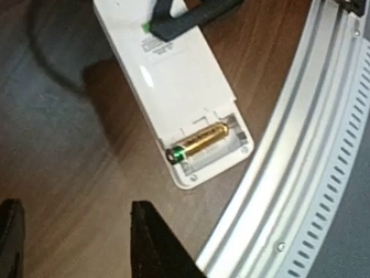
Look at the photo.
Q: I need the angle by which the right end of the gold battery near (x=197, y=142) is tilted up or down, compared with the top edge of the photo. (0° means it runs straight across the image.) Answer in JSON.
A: {"direction": "up", "degrees": 27}
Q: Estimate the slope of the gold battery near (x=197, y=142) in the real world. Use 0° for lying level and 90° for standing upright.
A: 3 degrees
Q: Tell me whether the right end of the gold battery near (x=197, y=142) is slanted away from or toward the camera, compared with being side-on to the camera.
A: away
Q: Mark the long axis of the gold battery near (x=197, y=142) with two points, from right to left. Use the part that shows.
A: (x=228, y=126) and (x=167, y=157)
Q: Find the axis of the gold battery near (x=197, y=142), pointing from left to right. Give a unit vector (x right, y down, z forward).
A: [0.85, -0.41, 0.32]
